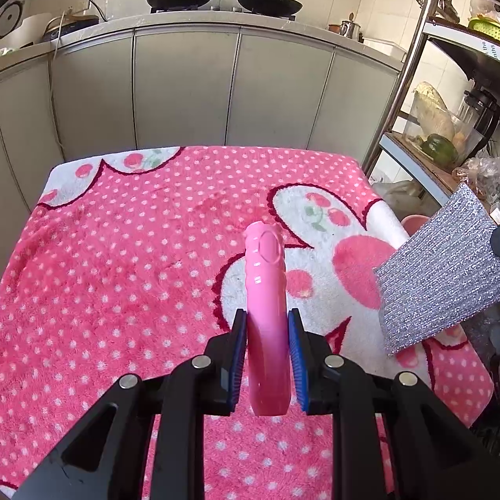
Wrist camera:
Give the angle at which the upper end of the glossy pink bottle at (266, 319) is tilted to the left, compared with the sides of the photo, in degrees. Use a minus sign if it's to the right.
3

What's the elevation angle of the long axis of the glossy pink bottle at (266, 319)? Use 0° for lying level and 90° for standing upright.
12°.

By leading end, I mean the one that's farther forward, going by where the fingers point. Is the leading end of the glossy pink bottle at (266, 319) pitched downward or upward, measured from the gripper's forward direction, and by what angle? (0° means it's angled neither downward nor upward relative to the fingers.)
Upward by 47°.

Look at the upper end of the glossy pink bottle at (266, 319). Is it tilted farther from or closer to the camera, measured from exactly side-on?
Farther from the camera.

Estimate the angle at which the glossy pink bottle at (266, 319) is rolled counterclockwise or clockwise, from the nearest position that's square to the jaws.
Counterclockwise by 4°.

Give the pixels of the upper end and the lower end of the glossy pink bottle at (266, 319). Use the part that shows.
(262, 221) and (271, 415)

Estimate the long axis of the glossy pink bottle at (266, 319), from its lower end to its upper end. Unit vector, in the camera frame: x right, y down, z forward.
(-0.01, -0.87, 0.48)

